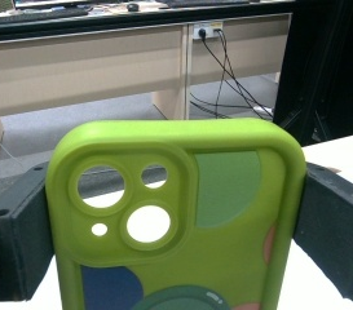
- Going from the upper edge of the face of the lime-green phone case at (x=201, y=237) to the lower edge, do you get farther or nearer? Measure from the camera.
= Farther.
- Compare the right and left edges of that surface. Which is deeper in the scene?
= Right.
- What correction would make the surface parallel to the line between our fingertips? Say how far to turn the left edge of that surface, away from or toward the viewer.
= Turn it 6 deg away from the viewer.
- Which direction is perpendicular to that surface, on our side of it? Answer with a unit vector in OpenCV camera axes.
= x=0.19, y=0.29, z=-0.94
